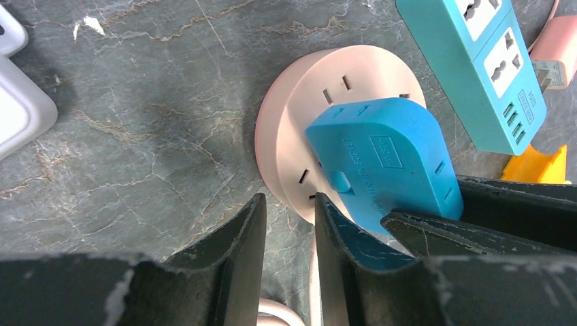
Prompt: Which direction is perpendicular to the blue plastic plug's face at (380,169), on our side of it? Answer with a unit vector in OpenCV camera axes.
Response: (-0.62, 0.62, -0.49)

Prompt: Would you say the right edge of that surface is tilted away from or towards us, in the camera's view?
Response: Towards.

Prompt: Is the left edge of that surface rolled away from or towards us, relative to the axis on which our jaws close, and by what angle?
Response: 38° away.

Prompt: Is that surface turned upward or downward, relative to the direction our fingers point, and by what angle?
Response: 1° down.

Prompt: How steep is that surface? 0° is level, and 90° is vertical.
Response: 73°.

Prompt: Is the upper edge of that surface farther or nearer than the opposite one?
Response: Nearer.

